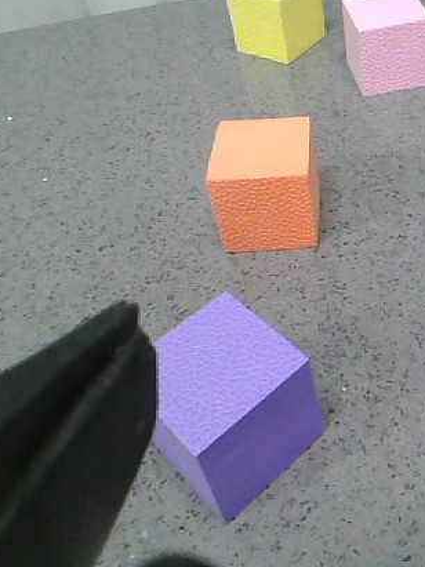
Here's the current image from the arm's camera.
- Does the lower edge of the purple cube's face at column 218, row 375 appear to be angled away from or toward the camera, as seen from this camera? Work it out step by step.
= Normal (right, down, forward): [-0.21, -0.67, -0.71]
Result: toward
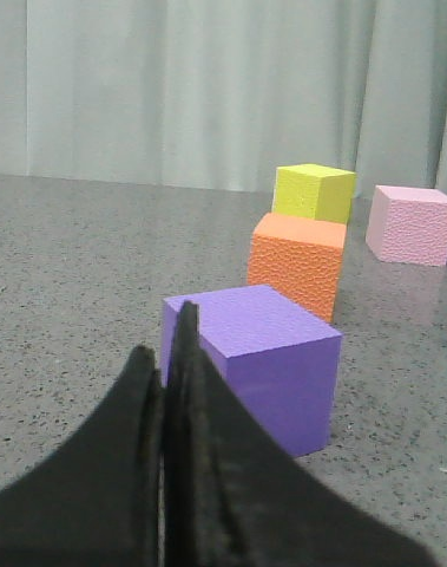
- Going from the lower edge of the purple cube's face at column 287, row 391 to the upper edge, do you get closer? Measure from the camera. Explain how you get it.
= Normal (right, down, forward): [0.52, 0.34, -0.78]
Result: yes
